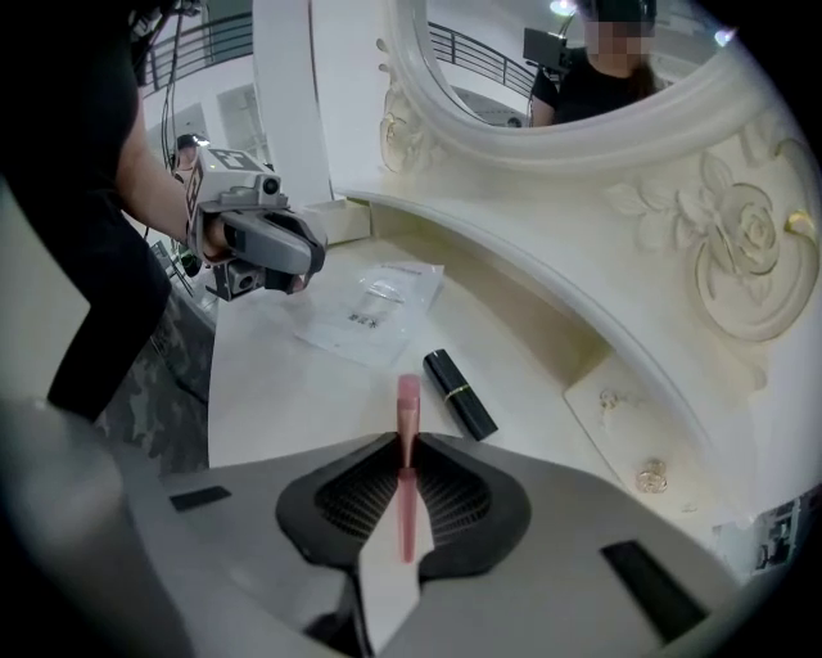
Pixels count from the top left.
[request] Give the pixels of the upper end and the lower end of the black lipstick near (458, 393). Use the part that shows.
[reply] (431, 352) and (486, 437)
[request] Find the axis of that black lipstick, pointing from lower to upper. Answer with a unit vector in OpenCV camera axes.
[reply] x=-0.43, y=-0.67, z=0.60
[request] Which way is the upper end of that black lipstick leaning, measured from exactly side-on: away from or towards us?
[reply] away
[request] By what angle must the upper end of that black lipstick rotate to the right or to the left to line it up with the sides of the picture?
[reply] turn it right by 33 degrees
